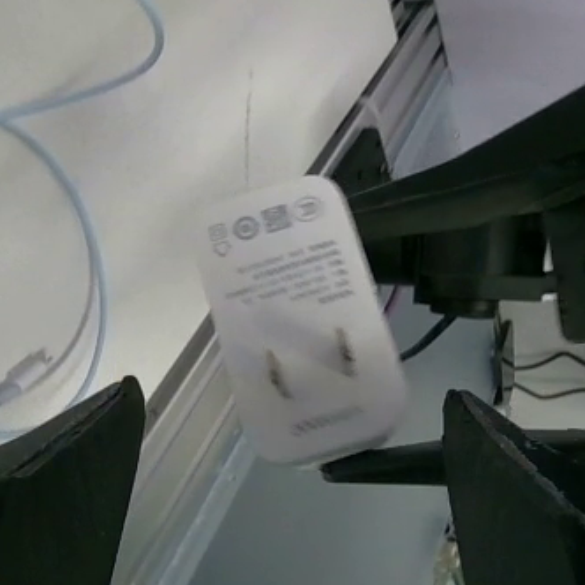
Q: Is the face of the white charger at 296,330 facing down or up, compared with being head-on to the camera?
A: Up.
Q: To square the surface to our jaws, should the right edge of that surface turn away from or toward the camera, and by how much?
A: Turn it 1 degree toward the camera.
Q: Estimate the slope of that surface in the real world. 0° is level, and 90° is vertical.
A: 63 degrees.
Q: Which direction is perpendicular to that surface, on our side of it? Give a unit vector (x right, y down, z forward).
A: x=-0.02, y=-0.27, z=-0.96
